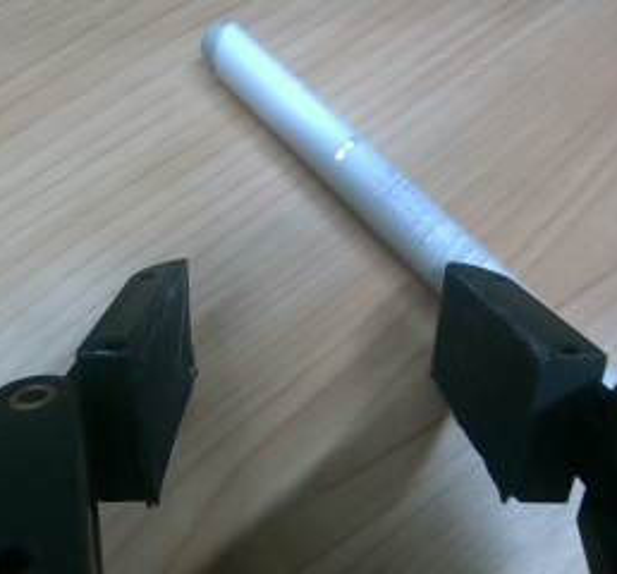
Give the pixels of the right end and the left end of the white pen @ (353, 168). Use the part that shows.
(494, 302) and (208, 31)
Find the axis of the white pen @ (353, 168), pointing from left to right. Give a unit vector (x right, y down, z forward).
x=0.67, y=0.71, z=-0.20
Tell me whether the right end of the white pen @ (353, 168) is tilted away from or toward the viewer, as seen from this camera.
Toward.
